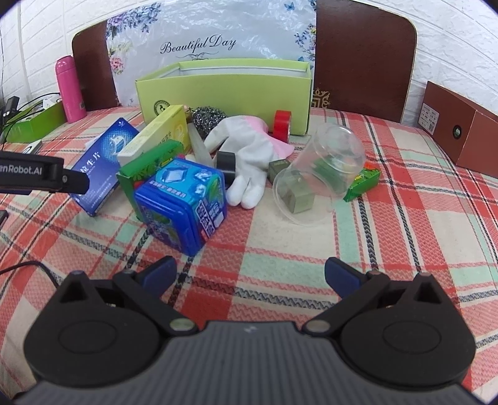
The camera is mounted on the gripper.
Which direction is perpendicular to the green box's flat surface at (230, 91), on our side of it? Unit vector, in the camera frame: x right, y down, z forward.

x=-0.21, y=0.70, z=-0.69

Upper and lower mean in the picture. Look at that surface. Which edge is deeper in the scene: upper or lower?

lower

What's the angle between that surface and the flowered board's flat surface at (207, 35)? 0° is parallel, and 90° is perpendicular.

4 degrees

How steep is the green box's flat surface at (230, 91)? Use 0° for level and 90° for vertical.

88 degrees

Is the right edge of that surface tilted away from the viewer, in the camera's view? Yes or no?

no

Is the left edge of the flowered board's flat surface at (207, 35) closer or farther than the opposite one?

farther

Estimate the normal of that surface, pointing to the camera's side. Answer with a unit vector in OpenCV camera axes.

x=-0.19, y=0.65, z=-0.74

